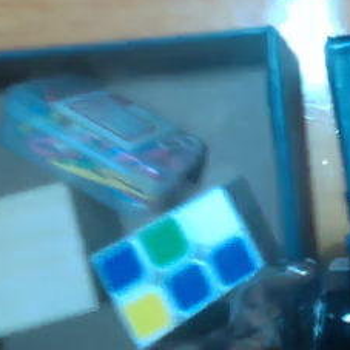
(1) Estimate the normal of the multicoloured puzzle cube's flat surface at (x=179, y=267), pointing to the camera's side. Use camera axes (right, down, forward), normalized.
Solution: x=-0.23, y=0.08, z=-0.97
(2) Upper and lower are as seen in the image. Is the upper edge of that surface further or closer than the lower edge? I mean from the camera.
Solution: Closer
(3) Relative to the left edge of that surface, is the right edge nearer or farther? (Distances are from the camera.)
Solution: Nearer
